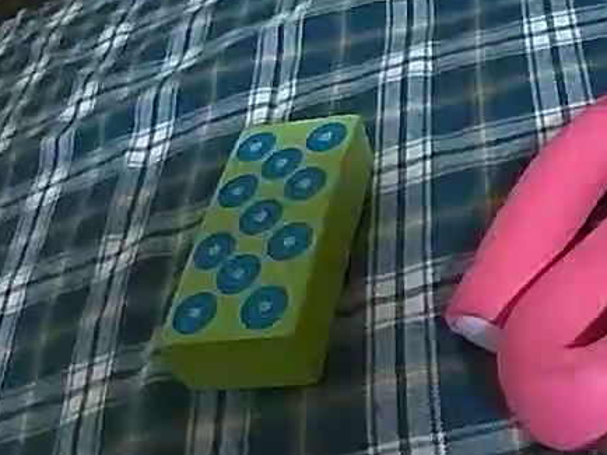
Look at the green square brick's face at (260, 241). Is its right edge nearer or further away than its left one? nearer
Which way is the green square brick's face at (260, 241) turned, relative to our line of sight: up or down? up
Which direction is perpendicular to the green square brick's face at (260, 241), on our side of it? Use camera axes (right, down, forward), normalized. (-0.34, -0.69, -0.64)
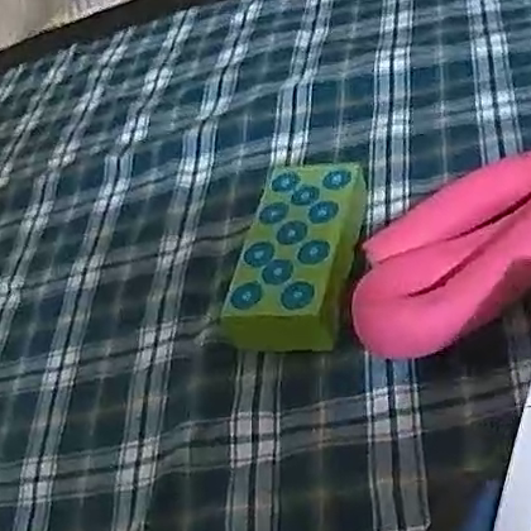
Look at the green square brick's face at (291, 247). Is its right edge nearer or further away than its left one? nearer
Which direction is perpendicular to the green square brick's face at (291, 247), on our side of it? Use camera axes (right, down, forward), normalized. (-0.31, -0.67, -0.67)
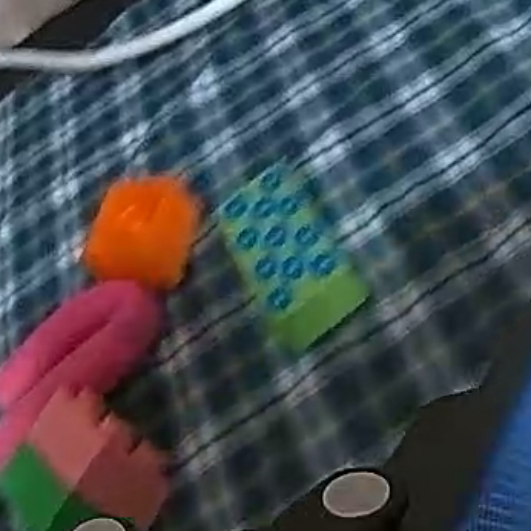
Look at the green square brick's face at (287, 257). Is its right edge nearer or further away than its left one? nearer
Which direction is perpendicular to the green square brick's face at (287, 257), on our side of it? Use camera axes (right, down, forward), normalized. (-0.50, -0.57, -0.65)
